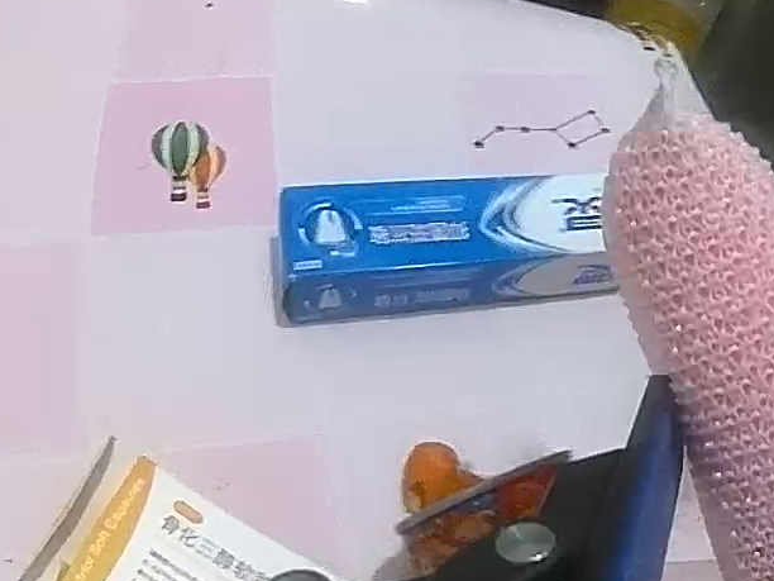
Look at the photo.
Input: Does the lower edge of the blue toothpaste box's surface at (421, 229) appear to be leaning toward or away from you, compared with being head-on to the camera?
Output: Toward
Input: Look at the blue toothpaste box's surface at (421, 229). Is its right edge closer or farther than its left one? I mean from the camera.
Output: Farther
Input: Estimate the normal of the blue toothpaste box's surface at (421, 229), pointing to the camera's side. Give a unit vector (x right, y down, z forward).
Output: x=0.08, y=-0.52, z=-0.85
